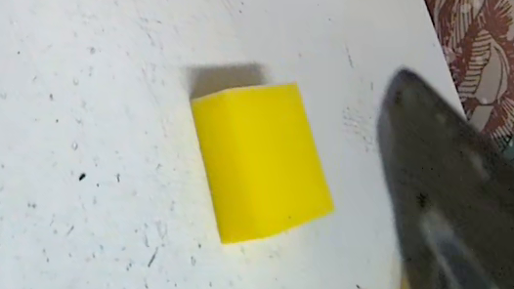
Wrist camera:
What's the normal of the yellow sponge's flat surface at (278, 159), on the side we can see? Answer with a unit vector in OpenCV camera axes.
[0.80, -0.20, -0.57]

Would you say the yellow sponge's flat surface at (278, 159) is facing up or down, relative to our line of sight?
up

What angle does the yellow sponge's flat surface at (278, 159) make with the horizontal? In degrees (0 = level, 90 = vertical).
1°

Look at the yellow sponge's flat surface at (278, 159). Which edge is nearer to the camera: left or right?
the left edge

